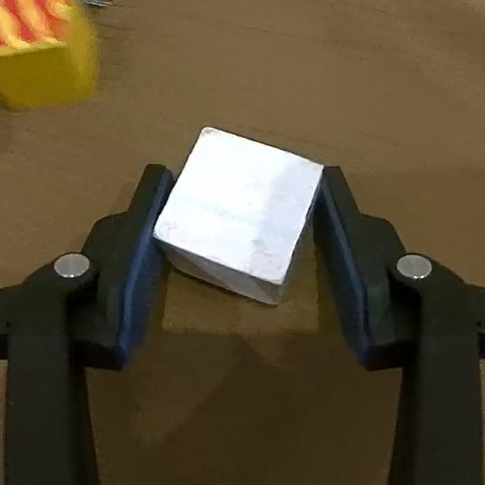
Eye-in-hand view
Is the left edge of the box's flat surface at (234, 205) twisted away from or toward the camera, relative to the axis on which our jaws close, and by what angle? 2° toward the camera
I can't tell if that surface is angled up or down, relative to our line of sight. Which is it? Up
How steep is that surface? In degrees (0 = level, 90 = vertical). 5°
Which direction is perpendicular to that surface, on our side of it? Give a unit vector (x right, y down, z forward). x=0.03, y=-0.23, z=-0.97
